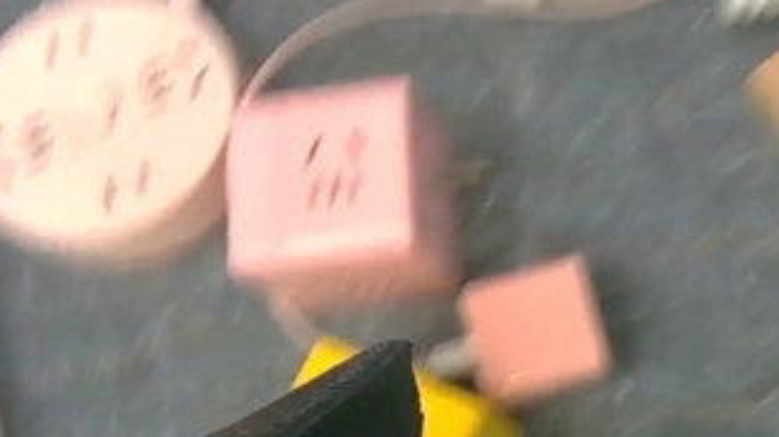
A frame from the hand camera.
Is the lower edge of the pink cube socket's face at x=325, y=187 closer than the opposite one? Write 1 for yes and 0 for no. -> 1
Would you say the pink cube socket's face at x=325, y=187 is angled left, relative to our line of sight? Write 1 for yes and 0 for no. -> 1
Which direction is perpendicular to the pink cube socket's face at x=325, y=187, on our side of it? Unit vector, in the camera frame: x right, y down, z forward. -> (-0.31, -0.33, -0.89)
